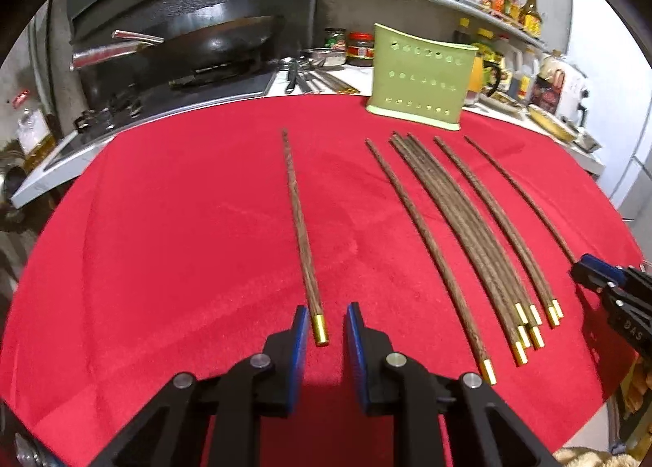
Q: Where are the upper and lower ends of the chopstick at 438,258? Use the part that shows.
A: 366,139 and 490,386
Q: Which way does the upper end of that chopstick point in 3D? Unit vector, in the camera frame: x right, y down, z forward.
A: x=-0.18, y=-0.73, z=0.65
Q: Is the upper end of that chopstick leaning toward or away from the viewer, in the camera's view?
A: Away.
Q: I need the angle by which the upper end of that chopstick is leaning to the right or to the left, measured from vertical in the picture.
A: Left by 27 degrees.
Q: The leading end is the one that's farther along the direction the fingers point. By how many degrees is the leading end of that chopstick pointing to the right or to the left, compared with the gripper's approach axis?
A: Left by 13 degrees.
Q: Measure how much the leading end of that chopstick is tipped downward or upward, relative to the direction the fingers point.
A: Up by 37 degrees.
